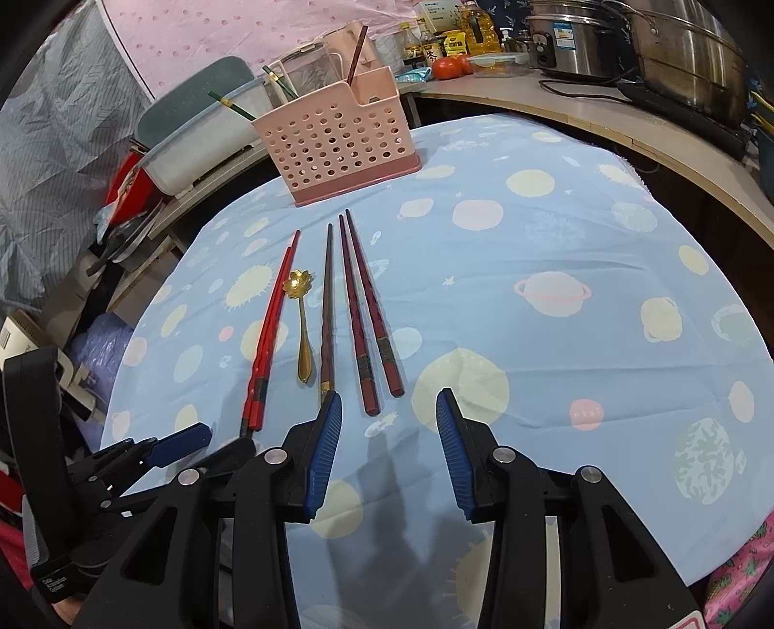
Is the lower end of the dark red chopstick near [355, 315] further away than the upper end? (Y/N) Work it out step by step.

Ends: lower [373, 415]; upper [340, 214]
Axis, upper to lower (right, down, forward): (0.19, 0.69, -0.70)
Result: N

